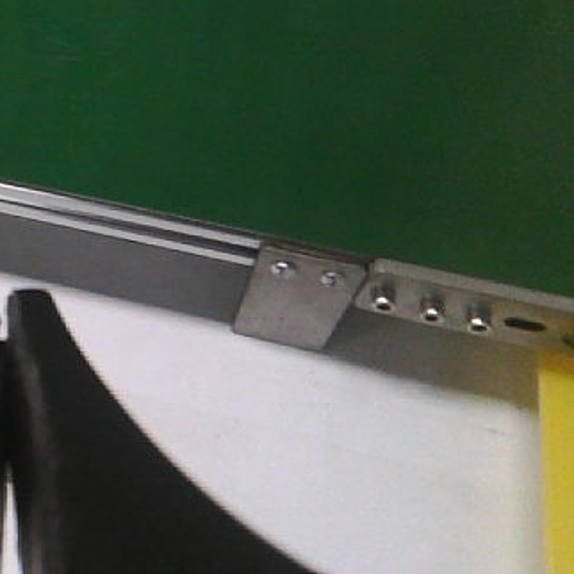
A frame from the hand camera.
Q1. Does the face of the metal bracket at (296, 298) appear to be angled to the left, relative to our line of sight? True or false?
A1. True

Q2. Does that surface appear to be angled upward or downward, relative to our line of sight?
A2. Down

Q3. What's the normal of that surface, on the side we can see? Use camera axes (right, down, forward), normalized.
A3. (-0.11, 0.88, -0.47)

